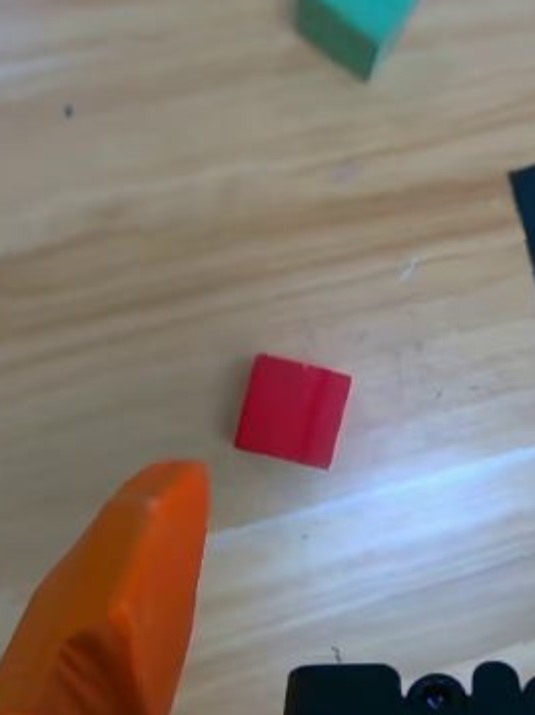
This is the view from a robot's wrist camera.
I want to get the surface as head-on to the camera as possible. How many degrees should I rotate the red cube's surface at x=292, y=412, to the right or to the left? Turn it left by 1 deg.
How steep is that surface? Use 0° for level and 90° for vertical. 2 deg.
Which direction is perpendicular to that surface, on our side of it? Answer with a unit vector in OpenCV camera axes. x=-0.01, y=-0.05, z=-1.00
